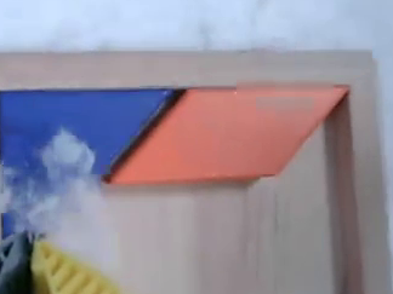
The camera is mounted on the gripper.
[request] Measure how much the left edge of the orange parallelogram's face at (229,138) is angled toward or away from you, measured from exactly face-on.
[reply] Toward by 28°
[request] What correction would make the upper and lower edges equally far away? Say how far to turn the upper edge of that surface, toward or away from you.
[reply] Turn it away from me by 4°
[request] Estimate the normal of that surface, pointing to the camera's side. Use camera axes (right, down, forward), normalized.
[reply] (0.42, 0.07, -0.91)
